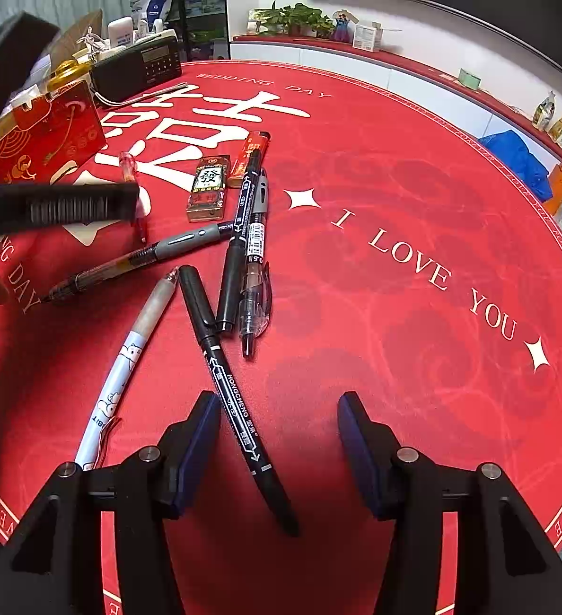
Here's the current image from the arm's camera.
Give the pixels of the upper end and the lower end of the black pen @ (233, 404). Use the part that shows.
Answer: (184, 265) and (294, 537)
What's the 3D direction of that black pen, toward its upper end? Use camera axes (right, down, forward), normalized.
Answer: x=-0.40, y=-0.82, z=0.40
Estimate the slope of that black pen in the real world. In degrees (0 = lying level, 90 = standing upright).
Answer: 3°.
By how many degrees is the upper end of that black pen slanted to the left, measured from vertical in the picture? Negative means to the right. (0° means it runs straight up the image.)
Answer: 22
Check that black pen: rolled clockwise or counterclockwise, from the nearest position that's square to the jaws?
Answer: Counterclockwise.
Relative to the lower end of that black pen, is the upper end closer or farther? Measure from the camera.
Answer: Farther.
